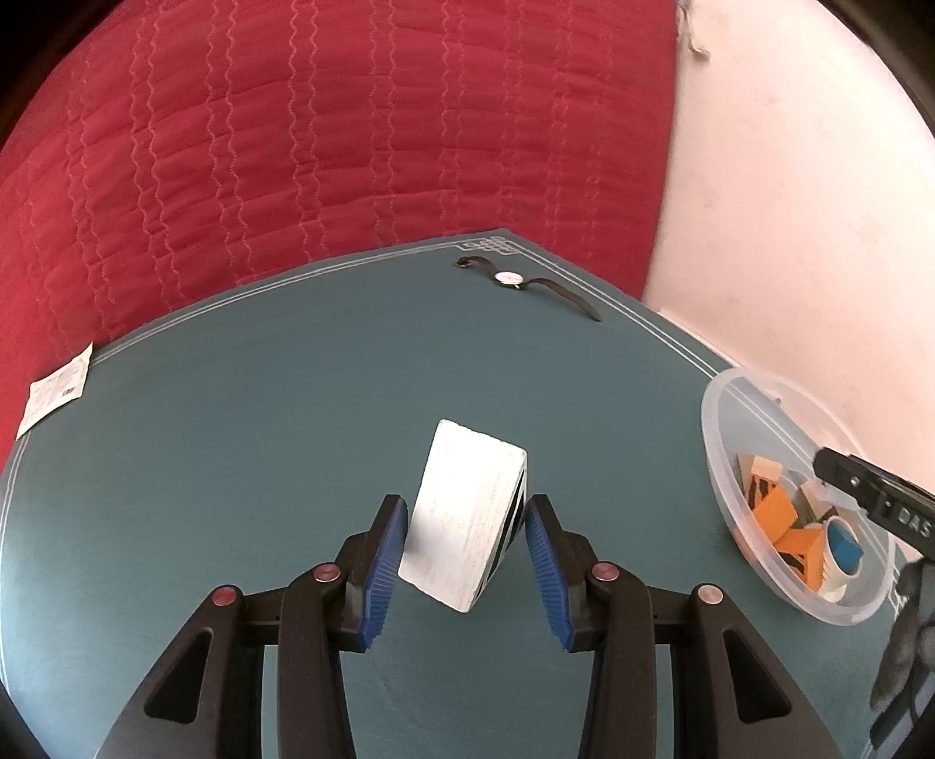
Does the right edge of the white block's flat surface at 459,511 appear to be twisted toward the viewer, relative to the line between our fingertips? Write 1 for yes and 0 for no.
1
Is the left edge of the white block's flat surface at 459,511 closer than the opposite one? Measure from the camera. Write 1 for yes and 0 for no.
0
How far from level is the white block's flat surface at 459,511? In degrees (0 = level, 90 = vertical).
48°.
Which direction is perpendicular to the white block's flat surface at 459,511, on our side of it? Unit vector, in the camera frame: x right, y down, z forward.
x=-0.47, y=-0.19, z=-0.86
